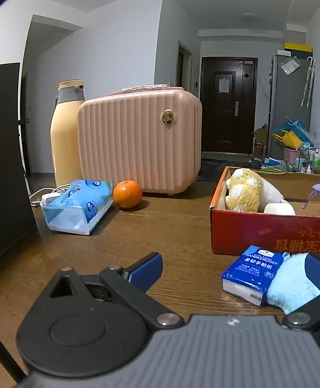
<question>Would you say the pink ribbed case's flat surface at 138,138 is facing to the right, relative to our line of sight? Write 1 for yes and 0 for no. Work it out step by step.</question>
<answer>Normal (right, down, forward): x=-0.34, y=0.35, z=-0.87
Result: 0</answer>
